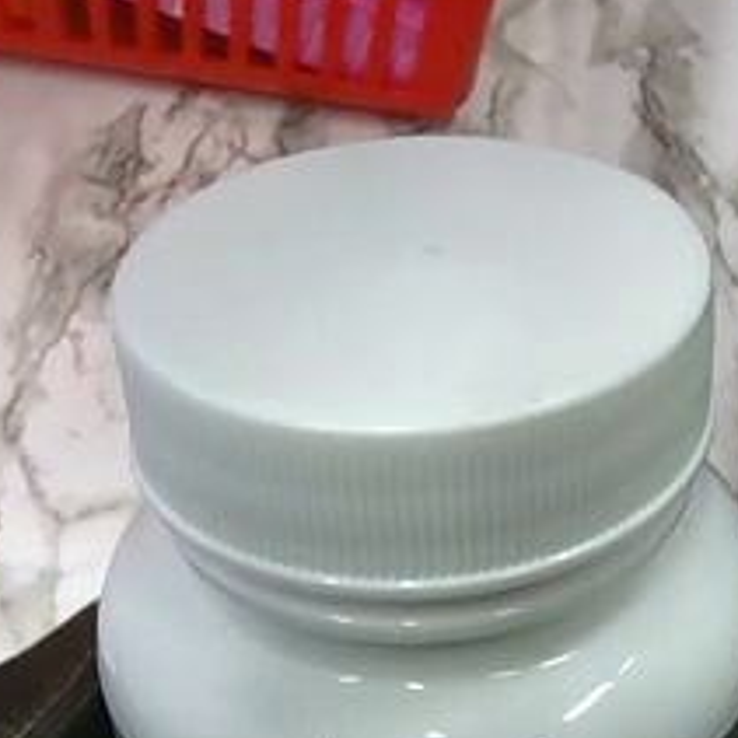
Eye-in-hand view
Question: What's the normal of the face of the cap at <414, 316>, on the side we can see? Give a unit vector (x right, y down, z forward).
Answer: [-0.08, -0.82, -0.57]

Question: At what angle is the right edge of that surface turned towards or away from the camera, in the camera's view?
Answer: 6 deg towards

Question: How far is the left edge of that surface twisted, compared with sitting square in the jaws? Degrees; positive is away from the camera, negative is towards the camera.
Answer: 1

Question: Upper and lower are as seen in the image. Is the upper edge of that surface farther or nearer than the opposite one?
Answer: farther

